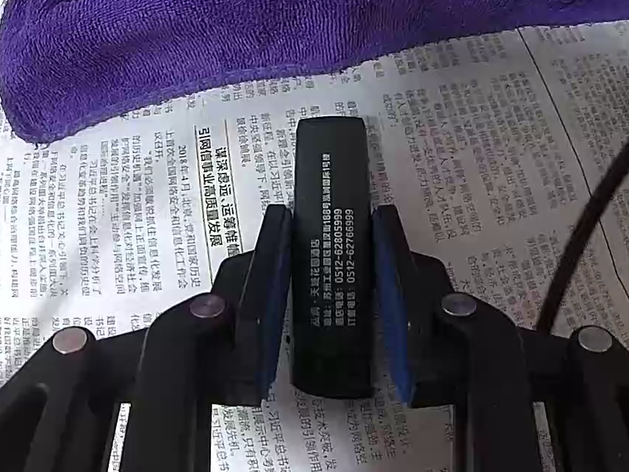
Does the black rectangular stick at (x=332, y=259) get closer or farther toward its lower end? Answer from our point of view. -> closer
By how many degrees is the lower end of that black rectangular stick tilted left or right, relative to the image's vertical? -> right by 2°
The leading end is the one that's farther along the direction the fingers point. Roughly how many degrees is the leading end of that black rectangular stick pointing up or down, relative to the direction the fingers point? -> up by 46°
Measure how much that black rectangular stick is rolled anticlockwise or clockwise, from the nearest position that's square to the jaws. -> anticlockwise by 2°
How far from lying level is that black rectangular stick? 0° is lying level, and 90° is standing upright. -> 1°
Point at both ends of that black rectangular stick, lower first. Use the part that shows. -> (x=335, y=400) and (x=328, y=116)
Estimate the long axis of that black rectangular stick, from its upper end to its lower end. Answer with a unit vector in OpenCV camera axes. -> [0.01, 0.98, -0.21]
